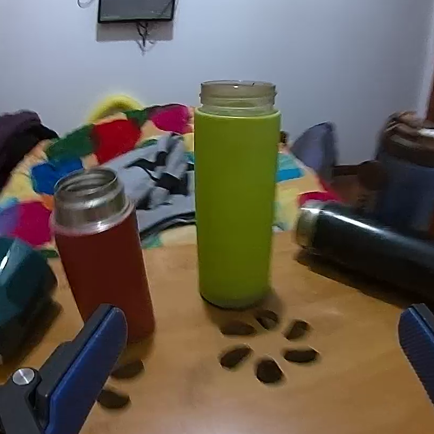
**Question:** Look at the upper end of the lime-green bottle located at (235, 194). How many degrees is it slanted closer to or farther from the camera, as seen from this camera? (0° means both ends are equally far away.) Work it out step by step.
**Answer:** Ends: upper (242, 81); lower (230, 308)
Axis, lower to upper (right, down, forward): x=0.02, y=-0.89, z=-0.46
Result: 27° closer to the camera

